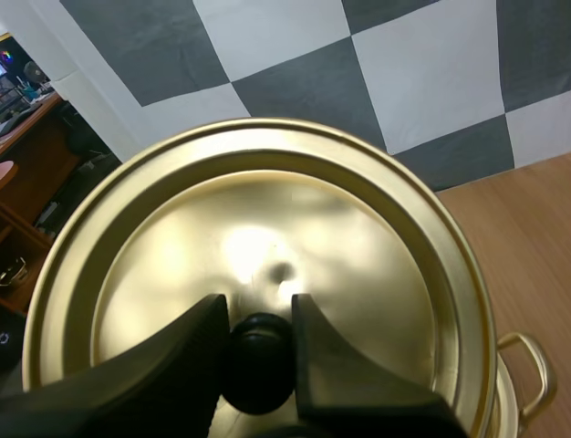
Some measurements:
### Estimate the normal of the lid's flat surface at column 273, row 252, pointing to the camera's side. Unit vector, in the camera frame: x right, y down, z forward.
(-0.06, -0.16, -0.99)

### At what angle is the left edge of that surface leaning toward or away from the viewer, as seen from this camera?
5° away.

